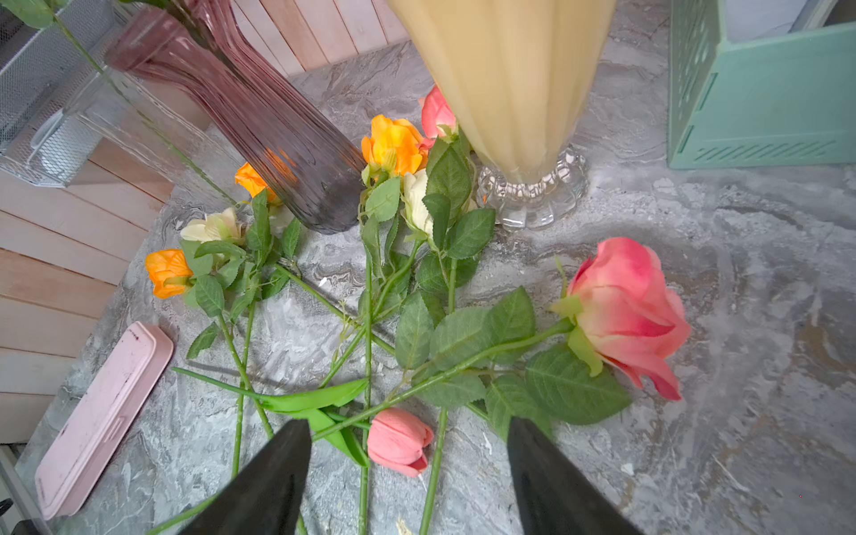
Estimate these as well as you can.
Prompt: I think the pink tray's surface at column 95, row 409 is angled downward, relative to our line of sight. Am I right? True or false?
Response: false

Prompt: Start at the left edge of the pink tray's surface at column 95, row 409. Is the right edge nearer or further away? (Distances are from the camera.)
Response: nearer

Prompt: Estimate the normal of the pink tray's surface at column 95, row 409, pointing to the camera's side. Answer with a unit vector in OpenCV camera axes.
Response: (-0.34, -0.40, -0.85)

